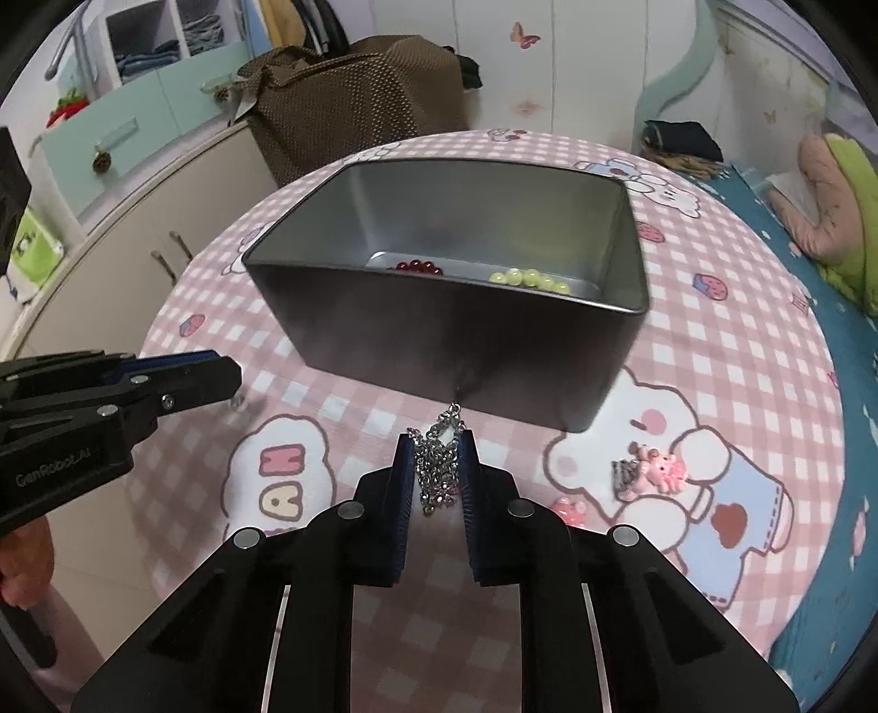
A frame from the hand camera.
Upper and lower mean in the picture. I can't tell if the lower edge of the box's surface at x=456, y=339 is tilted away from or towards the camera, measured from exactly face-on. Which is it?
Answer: away from the camera
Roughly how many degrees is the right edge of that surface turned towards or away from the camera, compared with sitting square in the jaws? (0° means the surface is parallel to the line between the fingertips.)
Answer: towards the camera by 20°
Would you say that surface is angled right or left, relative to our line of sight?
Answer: left
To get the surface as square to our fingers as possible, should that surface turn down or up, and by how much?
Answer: turn it up by 41°
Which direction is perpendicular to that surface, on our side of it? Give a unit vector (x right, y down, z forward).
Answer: (-0.33, 0.77, -0.55)
